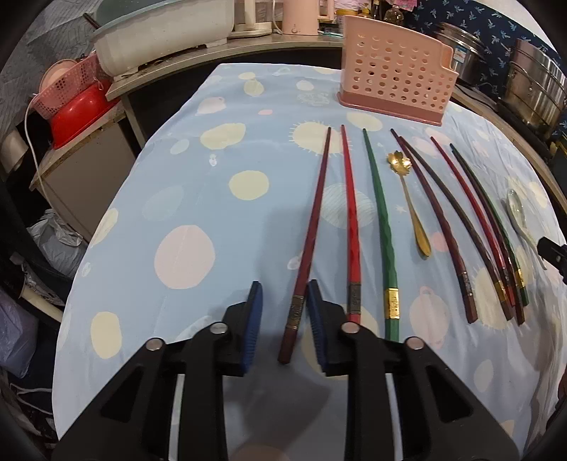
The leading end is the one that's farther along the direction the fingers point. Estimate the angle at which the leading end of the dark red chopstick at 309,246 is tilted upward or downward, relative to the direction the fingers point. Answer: up by 40 degrees
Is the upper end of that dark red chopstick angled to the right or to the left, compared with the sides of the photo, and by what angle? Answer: right by 11 degrees
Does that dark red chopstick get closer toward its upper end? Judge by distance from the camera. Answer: no
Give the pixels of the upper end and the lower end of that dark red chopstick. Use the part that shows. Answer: 329,127 and 282,363
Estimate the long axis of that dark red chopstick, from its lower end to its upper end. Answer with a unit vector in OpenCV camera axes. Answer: [0.23, -0.80, 0.55]
